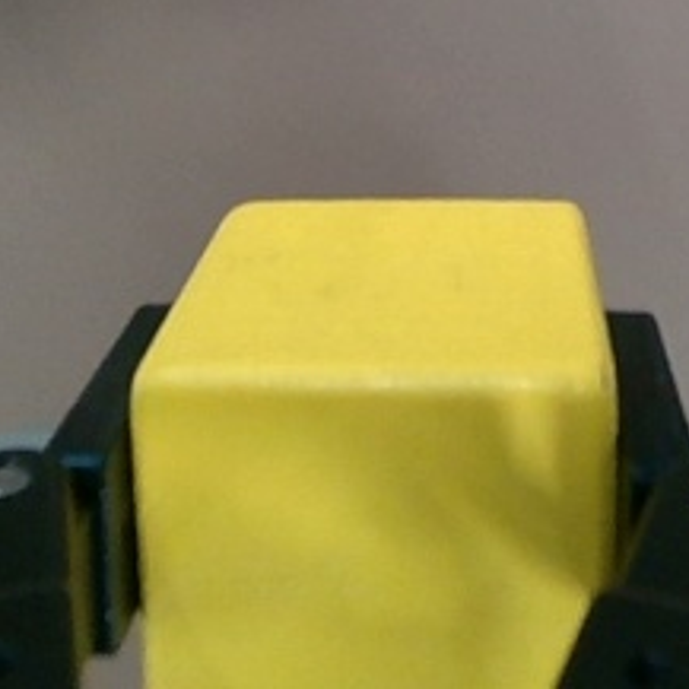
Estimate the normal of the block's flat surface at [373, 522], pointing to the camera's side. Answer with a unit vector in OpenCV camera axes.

[-0.13, 0.40, -0.91]

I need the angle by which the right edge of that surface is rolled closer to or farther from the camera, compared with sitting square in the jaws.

closer by 2°

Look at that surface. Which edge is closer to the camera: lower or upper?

upper

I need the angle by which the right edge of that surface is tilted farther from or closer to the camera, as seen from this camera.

closer by 7°

